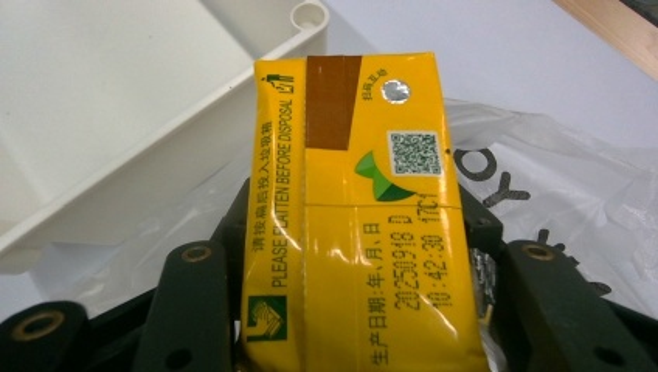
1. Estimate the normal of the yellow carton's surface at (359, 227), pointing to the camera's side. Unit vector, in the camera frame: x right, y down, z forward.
[-0.07, -0.35, -0.93]
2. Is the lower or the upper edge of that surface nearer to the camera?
Lower
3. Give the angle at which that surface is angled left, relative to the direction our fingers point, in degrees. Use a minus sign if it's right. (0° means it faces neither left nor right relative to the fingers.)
6
